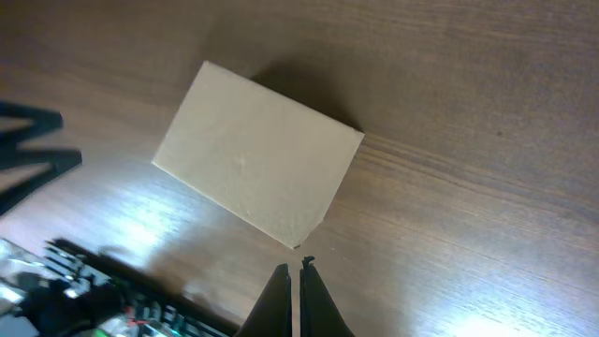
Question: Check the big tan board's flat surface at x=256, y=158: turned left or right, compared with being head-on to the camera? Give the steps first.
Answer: Normal (right, down, forward): x=-0.20, y=-0.14, z=-0.97
Result: Left

